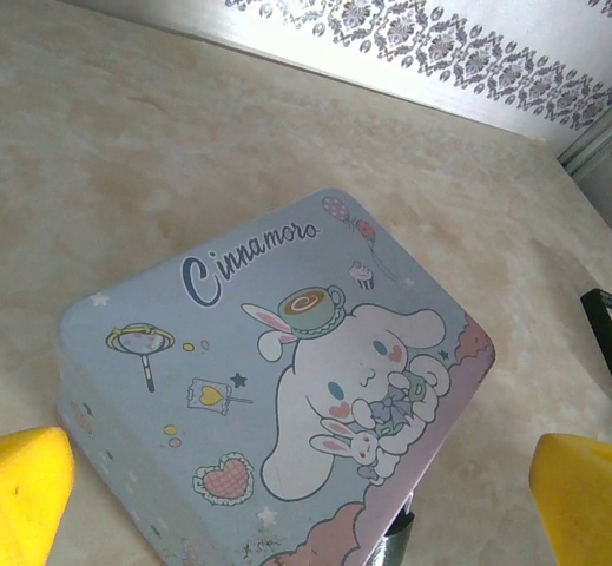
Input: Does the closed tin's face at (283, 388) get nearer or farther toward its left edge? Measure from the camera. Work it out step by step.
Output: Normal (right, down, forward): (0.43, -0.56, -0.70)
Result: Nearer
